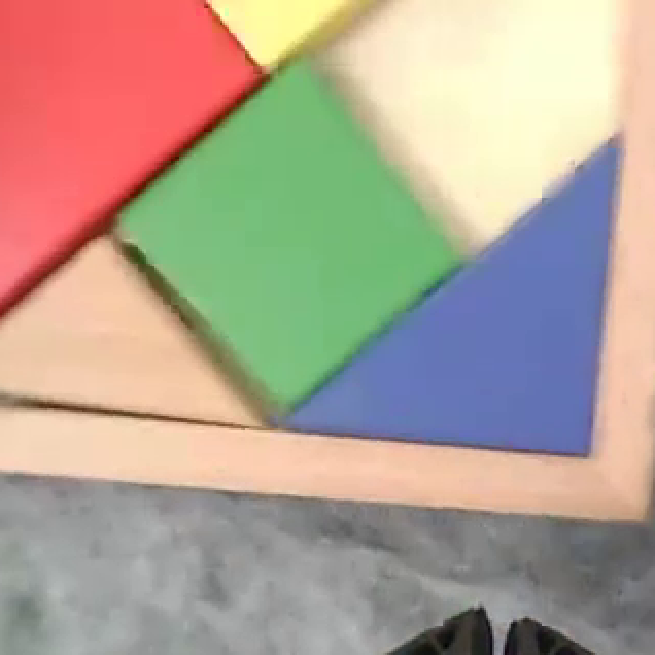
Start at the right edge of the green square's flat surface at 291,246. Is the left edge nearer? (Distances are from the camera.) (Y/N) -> N
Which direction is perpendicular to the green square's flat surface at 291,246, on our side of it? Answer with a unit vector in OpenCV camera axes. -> (-0.19, -0.03, -0.98)
